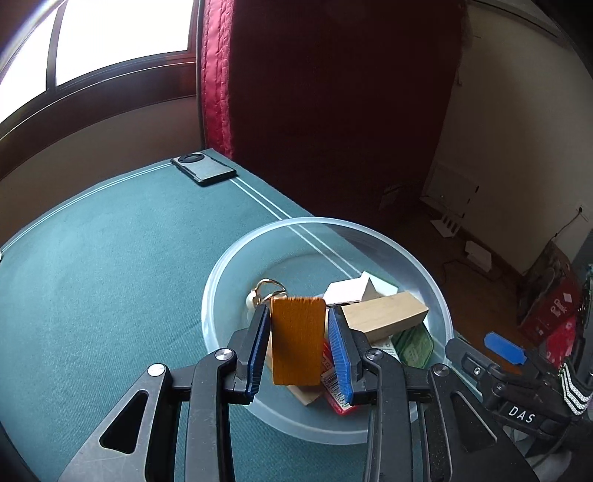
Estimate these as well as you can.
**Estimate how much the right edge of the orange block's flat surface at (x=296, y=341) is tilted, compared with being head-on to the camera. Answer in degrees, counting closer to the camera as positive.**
-1

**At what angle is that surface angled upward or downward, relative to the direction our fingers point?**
Upward by 12 deg

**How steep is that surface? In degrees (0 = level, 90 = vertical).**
50 deg

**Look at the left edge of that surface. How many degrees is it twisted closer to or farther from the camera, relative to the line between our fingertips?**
Closer to the camera by 1 deg

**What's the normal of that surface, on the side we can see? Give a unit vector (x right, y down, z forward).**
[0.02, 0.01, -1.00]

